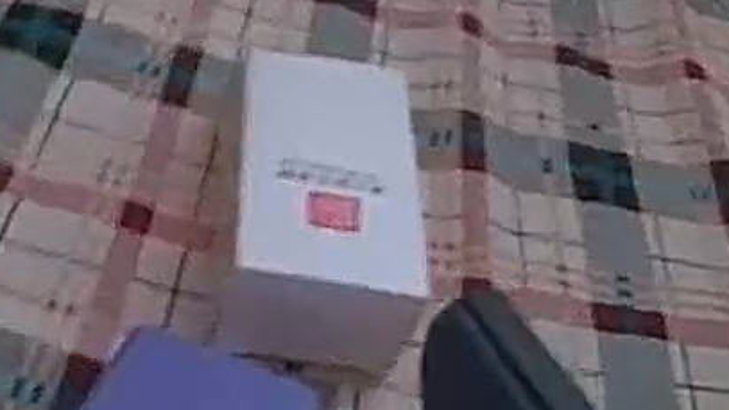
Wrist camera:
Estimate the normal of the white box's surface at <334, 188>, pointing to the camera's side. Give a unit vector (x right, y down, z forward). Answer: (0.27, -0.73, -0.63)
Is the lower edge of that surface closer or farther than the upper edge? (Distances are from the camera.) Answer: Closer.
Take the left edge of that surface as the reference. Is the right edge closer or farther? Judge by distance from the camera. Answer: Farther.
